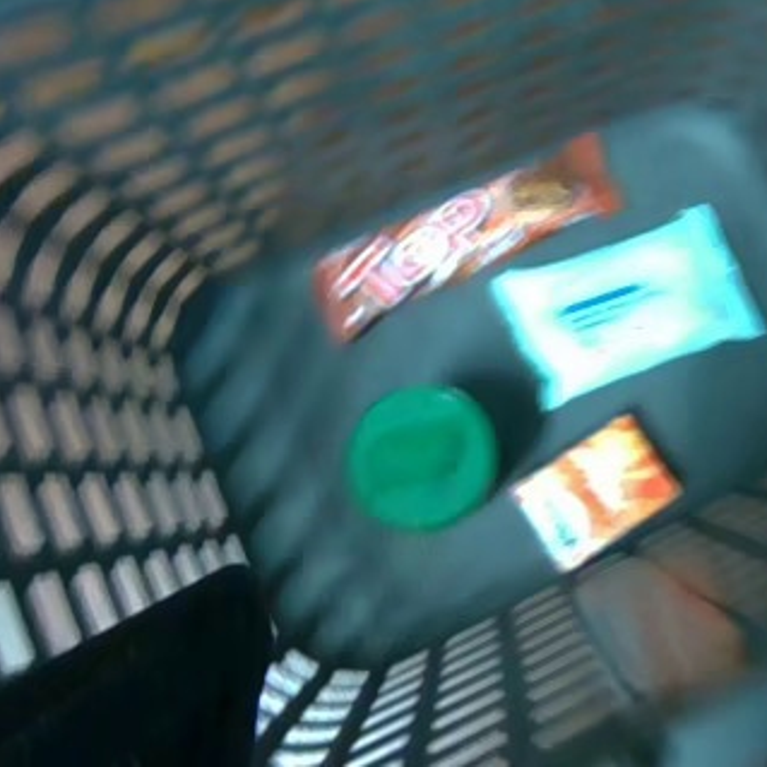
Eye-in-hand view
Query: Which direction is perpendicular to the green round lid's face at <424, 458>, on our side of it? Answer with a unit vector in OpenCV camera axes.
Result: x=-0.15, y=-0.21, z=-0.97
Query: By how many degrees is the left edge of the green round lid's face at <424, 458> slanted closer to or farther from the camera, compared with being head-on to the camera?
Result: farther by 6°
